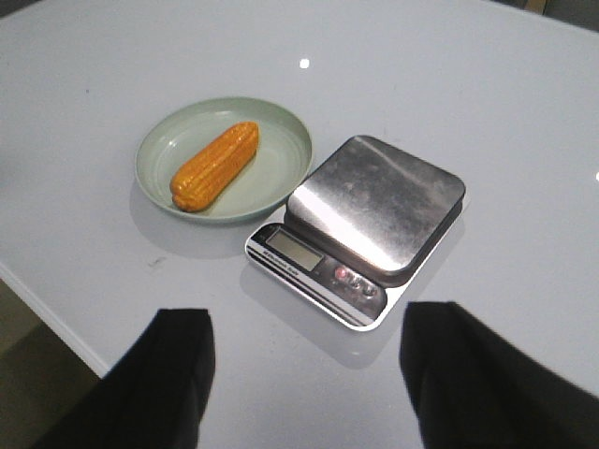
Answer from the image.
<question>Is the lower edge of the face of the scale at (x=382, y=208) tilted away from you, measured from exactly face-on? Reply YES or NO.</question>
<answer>NO</answer>
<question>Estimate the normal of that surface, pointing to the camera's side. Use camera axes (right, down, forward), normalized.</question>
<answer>[-0.02, -0.63, -0.78]</answer>
